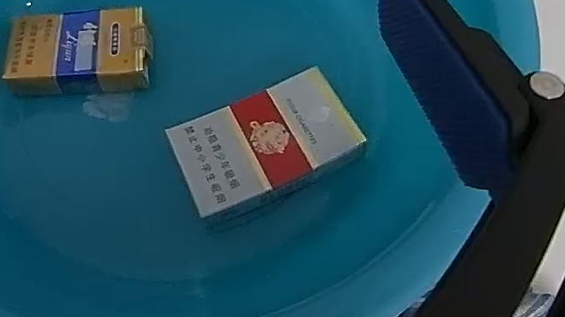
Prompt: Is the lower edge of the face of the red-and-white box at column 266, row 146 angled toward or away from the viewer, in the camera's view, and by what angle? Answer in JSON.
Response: {"direction": "toward", "degrees": 22}

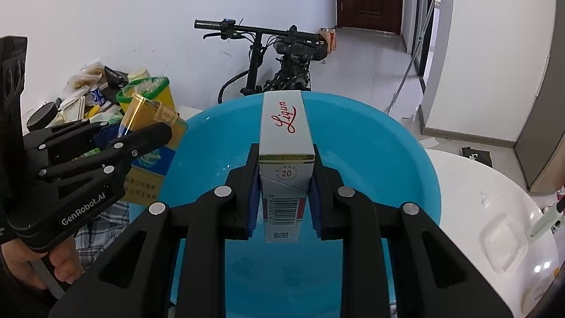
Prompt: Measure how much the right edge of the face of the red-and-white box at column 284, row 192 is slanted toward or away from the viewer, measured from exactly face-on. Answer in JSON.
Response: {"direction": "away", "degrees": 4}

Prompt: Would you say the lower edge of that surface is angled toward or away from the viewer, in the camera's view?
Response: Away.

